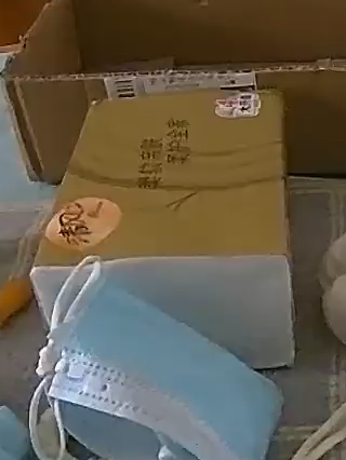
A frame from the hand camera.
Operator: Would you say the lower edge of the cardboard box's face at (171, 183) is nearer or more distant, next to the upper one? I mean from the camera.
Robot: Nearer
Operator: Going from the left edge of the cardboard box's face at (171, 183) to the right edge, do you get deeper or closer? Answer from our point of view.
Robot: Closer
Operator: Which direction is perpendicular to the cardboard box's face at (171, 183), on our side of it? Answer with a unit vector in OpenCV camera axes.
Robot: x=-0.12, y=-0.79, z=-0.60
